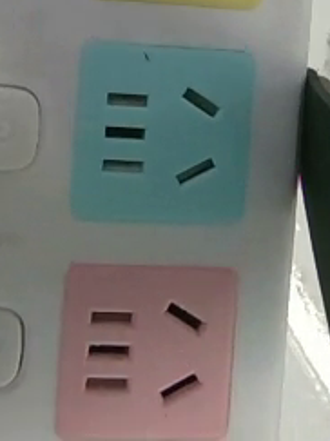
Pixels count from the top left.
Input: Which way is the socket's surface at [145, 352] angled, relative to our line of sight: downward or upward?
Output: down
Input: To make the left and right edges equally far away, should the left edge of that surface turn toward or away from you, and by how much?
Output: turn it away from me by 10 degrees
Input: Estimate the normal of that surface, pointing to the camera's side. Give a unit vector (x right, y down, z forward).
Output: (0.19, 0.29, -0.94)
